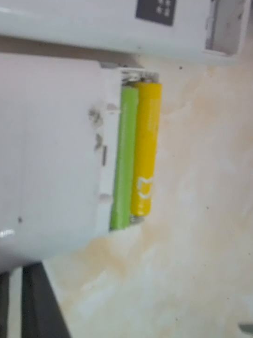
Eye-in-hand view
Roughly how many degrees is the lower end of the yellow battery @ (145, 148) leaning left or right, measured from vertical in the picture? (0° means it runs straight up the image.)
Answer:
Left by 4 deg
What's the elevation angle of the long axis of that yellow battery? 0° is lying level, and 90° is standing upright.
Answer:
4 deg
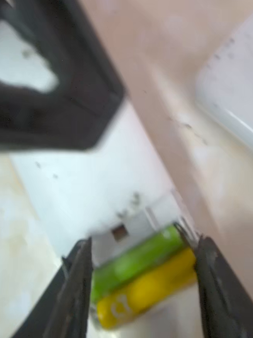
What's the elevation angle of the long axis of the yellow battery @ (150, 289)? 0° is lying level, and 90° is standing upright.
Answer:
3 deg
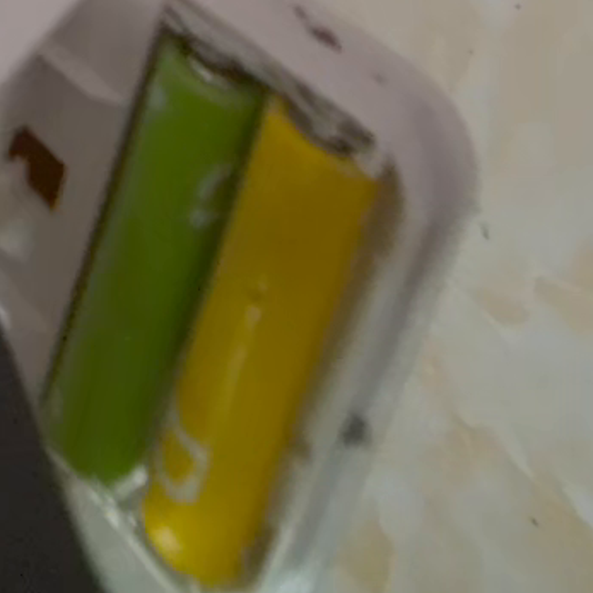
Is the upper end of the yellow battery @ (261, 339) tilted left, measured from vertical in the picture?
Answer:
No
